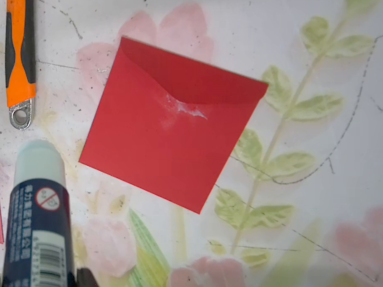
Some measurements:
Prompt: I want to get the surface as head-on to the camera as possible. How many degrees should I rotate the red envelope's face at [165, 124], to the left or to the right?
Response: turn it 6° left

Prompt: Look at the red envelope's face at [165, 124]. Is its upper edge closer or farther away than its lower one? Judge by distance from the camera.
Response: closer

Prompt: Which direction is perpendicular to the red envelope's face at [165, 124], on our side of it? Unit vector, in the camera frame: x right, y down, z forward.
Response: x=0.17, y=0.29, z=-0.94

